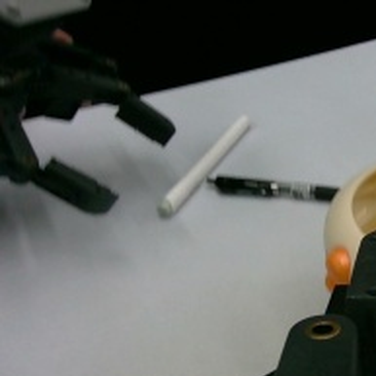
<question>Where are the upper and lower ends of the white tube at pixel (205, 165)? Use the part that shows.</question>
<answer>(248, 119) and (160, 213)</answer>
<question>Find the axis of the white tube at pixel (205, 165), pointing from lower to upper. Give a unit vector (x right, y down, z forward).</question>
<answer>[0.49, -0.59, 0.63]</answer>
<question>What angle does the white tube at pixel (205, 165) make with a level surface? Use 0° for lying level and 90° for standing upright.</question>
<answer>0 deg.</answer>
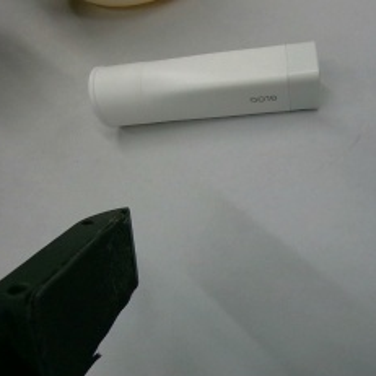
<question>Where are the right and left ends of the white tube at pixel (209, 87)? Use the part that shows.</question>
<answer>(318, 75) and (91, 101)</answer>
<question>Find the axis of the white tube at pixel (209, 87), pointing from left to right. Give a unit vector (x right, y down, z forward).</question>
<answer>[0.96, -0.10, -0.28]</answer>
